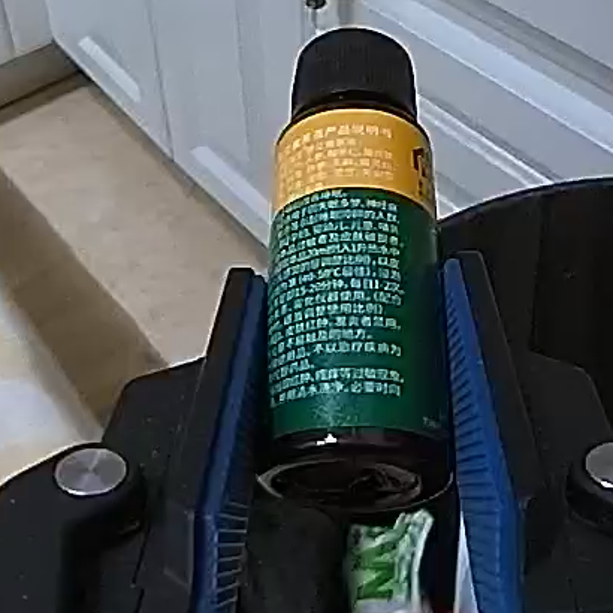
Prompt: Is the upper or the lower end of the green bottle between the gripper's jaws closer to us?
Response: lower

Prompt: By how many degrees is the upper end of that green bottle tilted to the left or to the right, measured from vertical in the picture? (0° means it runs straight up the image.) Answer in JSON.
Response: {"direction": "left", "degrees": 2}

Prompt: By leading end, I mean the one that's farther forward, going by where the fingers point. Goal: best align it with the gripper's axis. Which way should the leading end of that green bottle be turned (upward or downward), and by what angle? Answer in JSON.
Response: {"turn": "down", "degrees": 32}

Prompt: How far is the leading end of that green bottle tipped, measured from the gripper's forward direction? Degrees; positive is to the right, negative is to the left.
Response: -2

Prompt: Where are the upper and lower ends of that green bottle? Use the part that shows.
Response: x=345, y=27 and x=361, y=518

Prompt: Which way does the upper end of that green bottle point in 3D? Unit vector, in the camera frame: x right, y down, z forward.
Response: [0.00, -0.89, 0.47]

